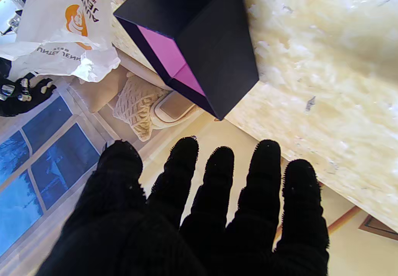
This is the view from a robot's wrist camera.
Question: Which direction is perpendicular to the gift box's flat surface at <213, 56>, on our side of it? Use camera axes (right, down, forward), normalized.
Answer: [0.65, 0.50, -0.57]

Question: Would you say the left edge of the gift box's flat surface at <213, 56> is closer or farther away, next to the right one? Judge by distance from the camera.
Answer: Closer.

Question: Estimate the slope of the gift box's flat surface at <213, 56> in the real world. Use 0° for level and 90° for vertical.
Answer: 90 degrees.

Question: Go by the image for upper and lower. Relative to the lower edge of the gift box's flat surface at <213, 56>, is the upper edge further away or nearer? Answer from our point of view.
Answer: Nearer.

